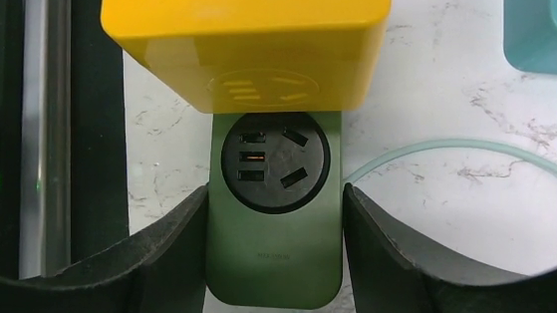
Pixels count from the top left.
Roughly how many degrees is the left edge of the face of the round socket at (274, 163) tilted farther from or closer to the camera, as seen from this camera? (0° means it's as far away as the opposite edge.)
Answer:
7° farther
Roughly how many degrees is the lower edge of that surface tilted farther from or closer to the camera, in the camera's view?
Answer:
9° closer
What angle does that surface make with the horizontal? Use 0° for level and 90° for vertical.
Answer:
3°
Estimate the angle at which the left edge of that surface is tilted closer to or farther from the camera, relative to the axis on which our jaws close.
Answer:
5° farther
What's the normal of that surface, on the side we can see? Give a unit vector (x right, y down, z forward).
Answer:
x=-0.10, y=-0.17, z=-0.98
